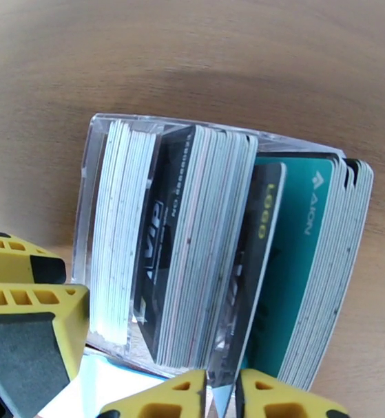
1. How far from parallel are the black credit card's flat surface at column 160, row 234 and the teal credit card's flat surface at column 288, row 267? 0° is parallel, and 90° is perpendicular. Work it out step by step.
Normal (right, down, forward): [-0.84, -0.11, -0.54]
Other normal: [-0.91, -0.13, -0.40]
Result: 9 deg
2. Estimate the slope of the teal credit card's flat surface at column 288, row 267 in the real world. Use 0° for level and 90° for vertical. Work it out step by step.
Normal (right, down, forward): [-0.91, -0.13, -0.40]
Up: [-0.12, 0.09, -0.99]
Result: 61 deg
